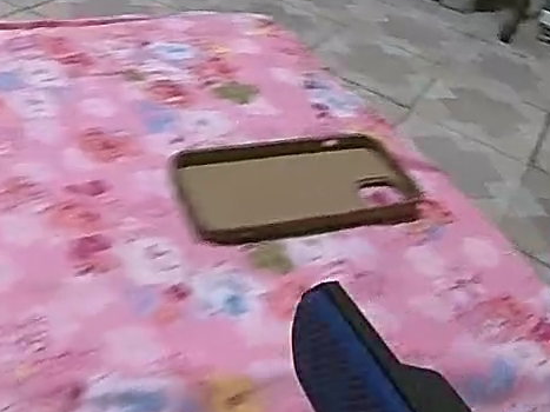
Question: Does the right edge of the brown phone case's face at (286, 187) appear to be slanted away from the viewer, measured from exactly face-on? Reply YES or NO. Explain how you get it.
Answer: Normal (right, down, forward): (0.20, -0.78, -0.59)
Result: YES

